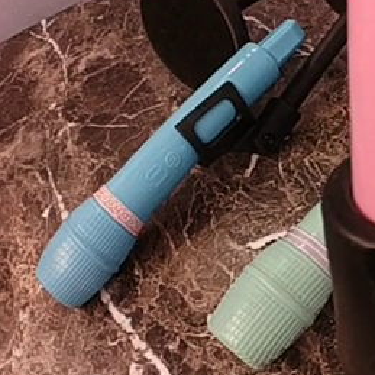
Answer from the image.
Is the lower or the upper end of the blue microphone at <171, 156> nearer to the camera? Lower
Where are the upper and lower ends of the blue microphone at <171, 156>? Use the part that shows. <303, 30> and <51, 295>
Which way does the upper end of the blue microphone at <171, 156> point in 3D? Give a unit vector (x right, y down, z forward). (0.68, -0.72, 0.10)
